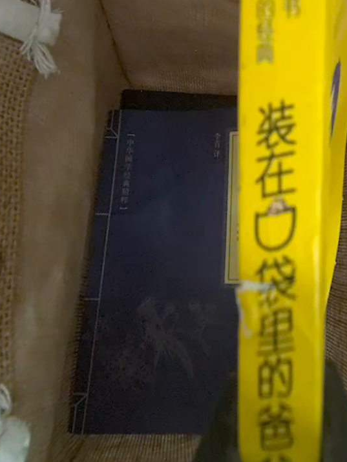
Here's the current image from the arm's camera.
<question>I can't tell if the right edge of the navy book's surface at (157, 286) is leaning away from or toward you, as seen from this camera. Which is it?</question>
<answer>toward me</answer>
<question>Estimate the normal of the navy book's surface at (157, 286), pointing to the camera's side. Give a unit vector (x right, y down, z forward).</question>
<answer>x=-0.11, y=-0.11, z=-0.99</answer>
